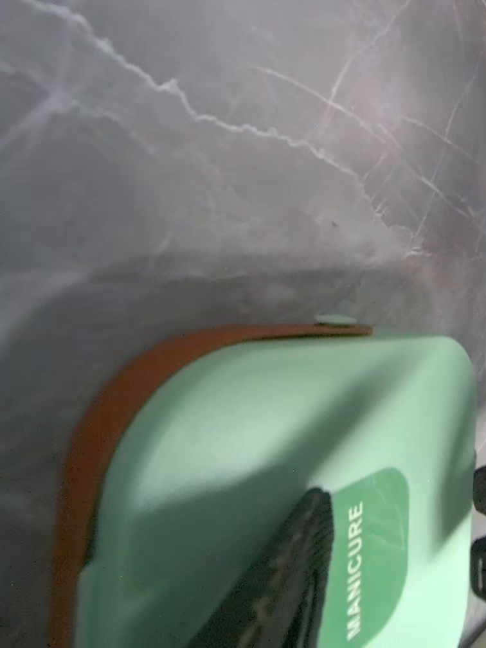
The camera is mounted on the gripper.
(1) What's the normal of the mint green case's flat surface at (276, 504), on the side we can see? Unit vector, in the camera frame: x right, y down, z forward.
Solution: [0.45, 0.05, -0.89]
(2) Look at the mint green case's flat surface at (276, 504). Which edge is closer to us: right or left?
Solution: Left
